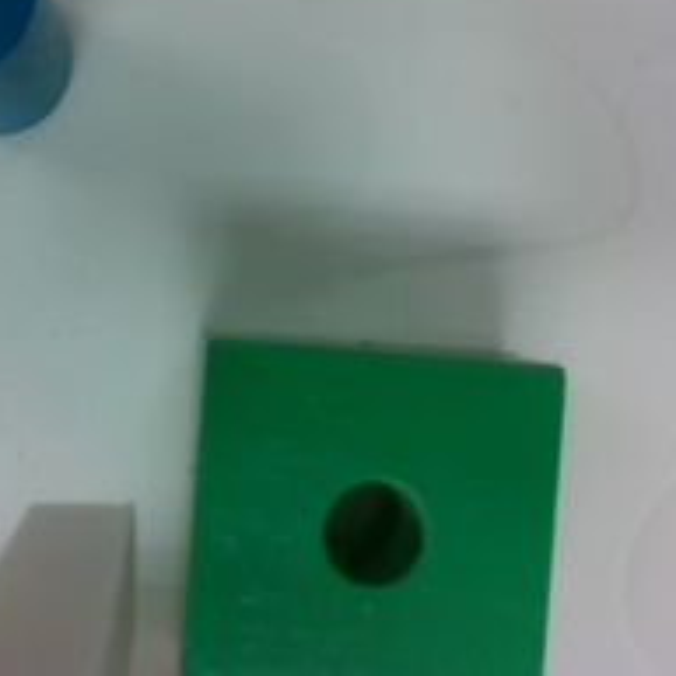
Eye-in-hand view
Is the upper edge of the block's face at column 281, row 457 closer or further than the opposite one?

closer

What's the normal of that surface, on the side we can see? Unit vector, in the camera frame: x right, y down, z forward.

(0.15, 0.09, -0.98)

